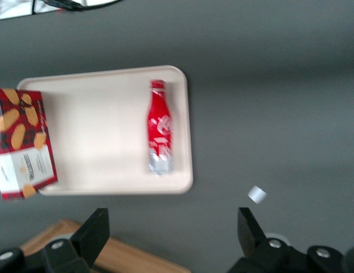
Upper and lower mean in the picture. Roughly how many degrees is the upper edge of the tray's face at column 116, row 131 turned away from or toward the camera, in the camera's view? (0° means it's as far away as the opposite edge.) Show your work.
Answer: Normal (right, down, forward): (-0.13, 0.10, -0.99)
Result: toward the camera by 5 degrees
